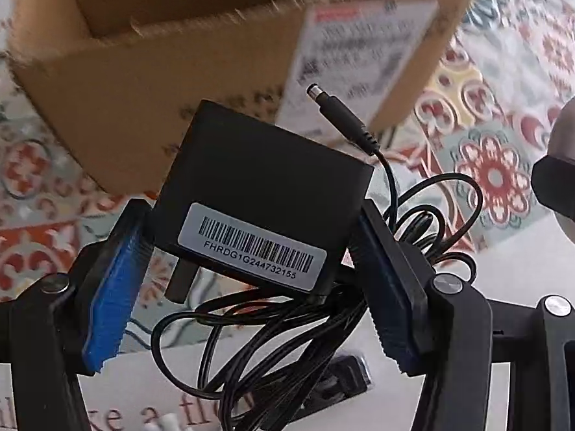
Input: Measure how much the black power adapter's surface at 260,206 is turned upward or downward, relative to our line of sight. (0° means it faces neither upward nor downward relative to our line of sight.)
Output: Up by 4 degrees
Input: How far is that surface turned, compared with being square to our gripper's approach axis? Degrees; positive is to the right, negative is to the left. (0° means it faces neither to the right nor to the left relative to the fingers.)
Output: 4
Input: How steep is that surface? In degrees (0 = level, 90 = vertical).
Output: 16 degrees
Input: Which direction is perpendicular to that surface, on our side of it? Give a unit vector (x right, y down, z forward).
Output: x=0.17, y=-0.04, z=-0.99
